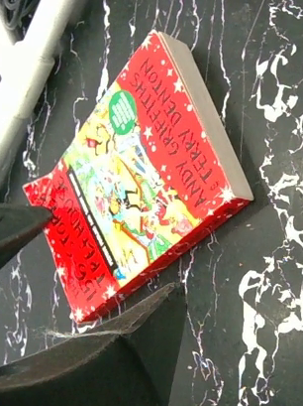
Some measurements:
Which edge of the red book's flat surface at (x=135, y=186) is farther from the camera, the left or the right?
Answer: left
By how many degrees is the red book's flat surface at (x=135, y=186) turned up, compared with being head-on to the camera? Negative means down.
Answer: 5
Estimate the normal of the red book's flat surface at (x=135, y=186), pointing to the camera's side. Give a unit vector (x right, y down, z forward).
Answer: x=-0.78, y=-0.03, z=-0.63
